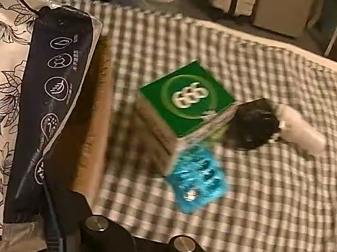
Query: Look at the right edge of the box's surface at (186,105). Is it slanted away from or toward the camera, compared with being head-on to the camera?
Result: Away
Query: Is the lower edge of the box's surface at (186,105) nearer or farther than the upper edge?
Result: Nearer
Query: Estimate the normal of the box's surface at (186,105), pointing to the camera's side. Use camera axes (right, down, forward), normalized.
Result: [0.15, -0.55, -0.82]
